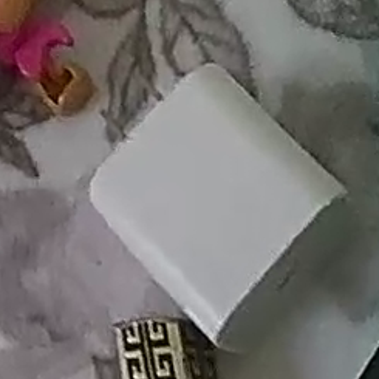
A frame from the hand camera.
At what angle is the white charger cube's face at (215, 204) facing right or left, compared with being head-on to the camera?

Left by 16 degrees.

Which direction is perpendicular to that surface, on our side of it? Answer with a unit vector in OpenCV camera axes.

[-0.29, -0.27, -0.92]

